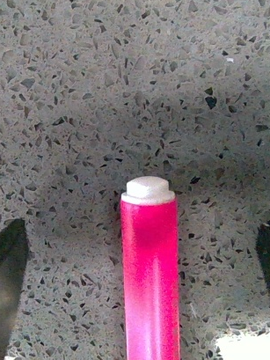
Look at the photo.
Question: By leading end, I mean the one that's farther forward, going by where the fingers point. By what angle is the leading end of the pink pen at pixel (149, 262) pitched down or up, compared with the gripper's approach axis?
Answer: up by 65°

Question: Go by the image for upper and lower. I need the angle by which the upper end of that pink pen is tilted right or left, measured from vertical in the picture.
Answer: left by 2°

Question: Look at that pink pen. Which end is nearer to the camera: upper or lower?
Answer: upper

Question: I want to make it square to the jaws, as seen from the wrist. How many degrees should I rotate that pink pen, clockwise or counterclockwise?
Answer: turn it clockwise by 4°

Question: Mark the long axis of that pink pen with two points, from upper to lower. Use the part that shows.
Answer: (146, 176) and (153, 359)

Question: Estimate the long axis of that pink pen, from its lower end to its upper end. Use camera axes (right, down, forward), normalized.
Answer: x=-0.04, y=-0.98, z=-0.17

